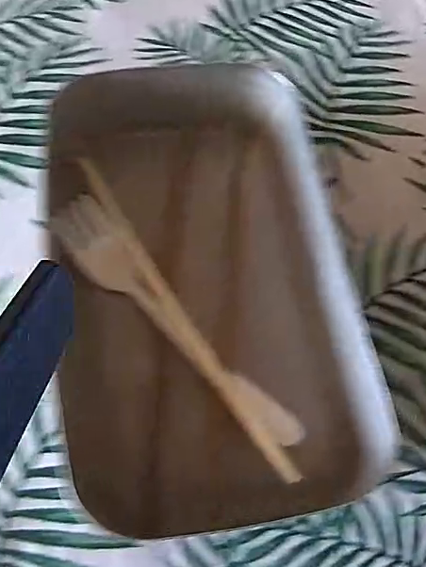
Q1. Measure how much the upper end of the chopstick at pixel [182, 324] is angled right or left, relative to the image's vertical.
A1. 33° left

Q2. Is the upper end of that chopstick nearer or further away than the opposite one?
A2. further away

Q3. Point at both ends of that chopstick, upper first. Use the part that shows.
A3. [82, 155] and [295, 484]

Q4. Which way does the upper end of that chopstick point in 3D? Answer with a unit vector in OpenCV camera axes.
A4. [-0.53, -0.81, 0.24]

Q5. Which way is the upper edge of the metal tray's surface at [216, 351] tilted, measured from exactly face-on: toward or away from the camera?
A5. away

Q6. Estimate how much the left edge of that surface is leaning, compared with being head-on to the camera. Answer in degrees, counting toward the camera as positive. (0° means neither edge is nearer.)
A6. 5

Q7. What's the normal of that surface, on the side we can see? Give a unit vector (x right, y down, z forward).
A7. [0.08, -0.34, -0.94]

